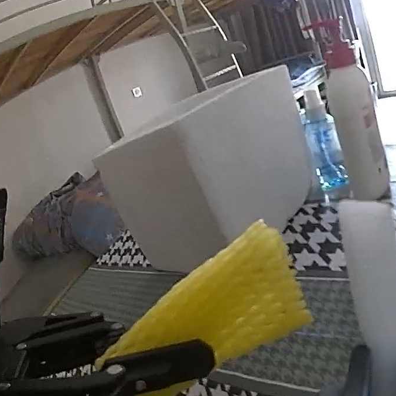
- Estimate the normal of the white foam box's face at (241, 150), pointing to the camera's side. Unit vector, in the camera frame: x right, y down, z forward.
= [0.66, -0.04, -0.75]
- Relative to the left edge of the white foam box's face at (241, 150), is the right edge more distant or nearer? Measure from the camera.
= More distant
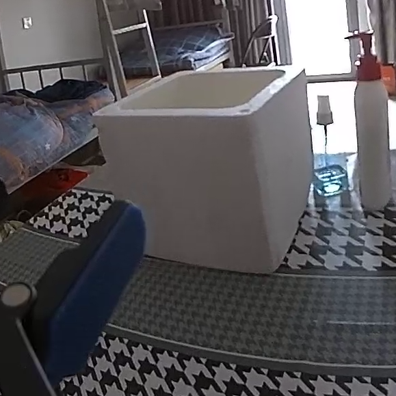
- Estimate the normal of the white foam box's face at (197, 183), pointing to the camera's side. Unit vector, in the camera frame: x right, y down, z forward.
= [-0.45, 0.49, -0.75]
